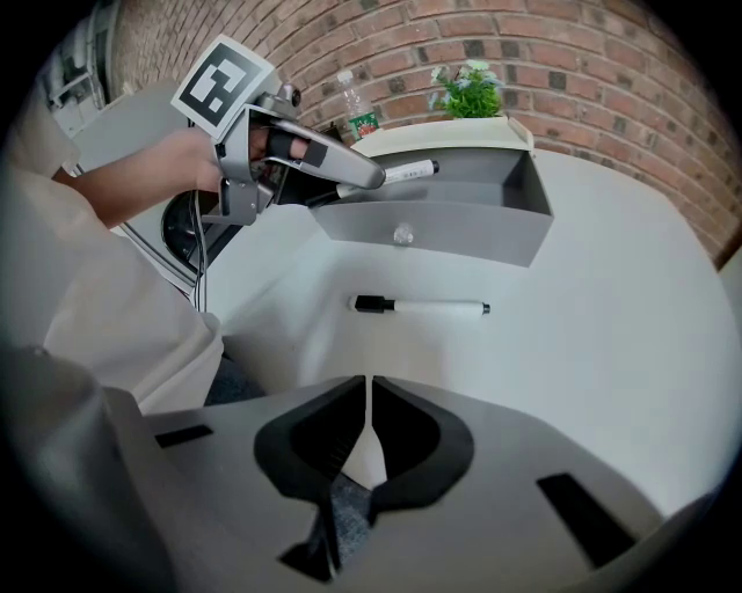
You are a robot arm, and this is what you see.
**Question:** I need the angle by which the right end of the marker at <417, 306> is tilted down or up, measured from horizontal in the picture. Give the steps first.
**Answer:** Ends: right <489, 309>; left <348, 303>
Result: Down by 2 degrees

